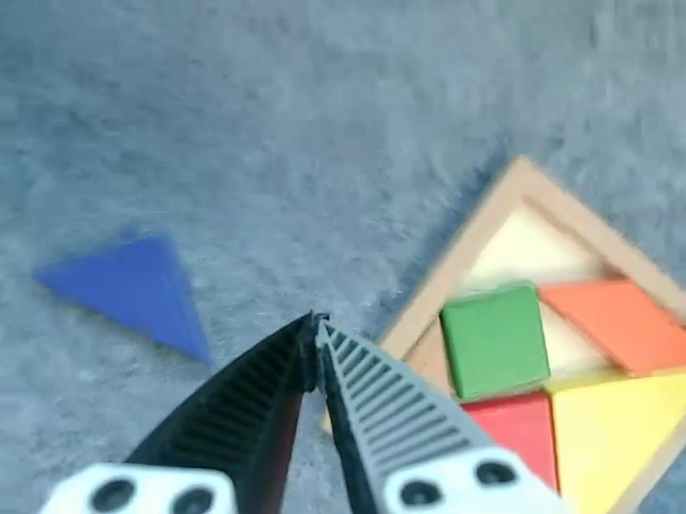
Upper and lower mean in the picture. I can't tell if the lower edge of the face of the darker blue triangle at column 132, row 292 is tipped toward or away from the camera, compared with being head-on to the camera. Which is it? Away from the camera.
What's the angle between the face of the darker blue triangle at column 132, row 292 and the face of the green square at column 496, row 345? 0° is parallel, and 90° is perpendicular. 1 deg.
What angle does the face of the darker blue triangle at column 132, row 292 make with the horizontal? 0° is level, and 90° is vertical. 2 deg.
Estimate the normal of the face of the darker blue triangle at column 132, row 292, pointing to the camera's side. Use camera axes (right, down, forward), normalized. (0.09, 0.08, -0.99)
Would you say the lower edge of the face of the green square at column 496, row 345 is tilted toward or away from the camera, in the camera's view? Away from the camera.
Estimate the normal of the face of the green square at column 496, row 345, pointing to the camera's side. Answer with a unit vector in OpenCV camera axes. (0.07, 0.08, -0.99)
